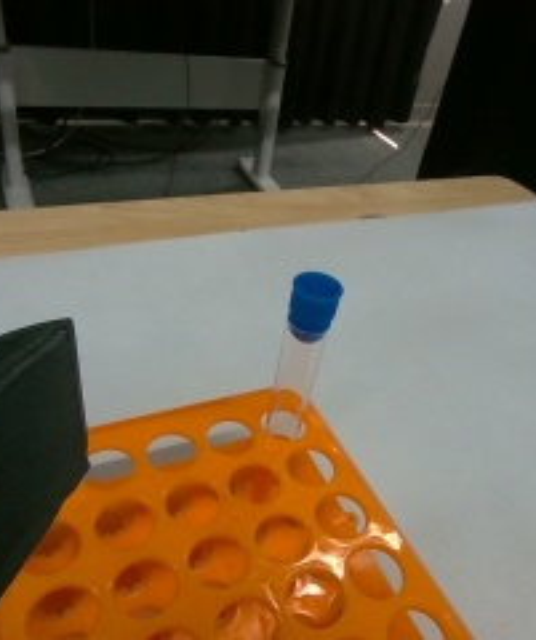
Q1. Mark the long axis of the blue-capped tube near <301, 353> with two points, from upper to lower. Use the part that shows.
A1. <321, 272> and <280, 436>

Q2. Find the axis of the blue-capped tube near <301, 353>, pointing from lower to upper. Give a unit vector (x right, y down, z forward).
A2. (0.14, -0.74, -0.65)

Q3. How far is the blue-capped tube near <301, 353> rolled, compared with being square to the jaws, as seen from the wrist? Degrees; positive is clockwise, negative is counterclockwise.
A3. 12

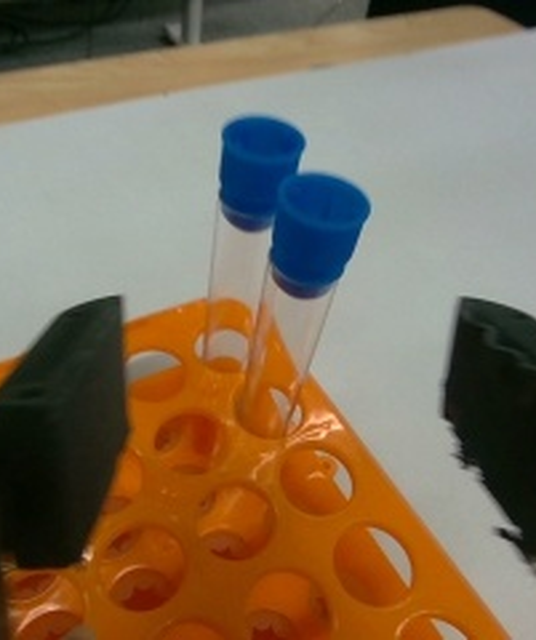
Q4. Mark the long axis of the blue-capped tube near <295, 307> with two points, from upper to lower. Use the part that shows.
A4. <332, 176> and <258, 434>

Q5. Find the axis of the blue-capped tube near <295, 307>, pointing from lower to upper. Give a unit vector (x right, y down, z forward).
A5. (0.15, -0.64, -0.76)

